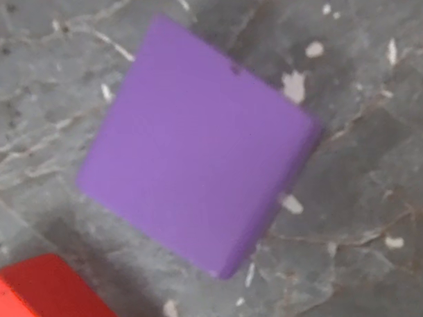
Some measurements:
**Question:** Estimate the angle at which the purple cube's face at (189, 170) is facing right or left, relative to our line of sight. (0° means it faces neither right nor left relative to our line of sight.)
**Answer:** Left by 23°.

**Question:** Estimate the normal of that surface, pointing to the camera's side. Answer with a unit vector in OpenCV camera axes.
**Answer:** [-0.35, 0.05, -0.93]

